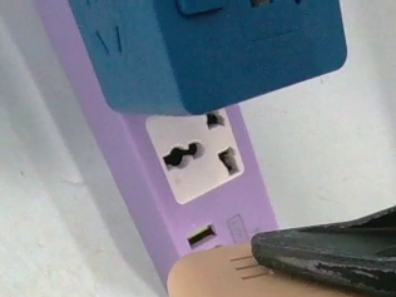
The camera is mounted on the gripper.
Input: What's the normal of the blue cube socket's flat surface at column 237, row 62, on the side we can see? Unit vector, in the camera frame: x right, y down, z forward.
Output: x=0.44, y=0.07, z=-0.89
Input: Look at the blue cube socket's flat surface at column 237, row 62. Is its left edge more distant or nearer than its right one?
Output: nearer
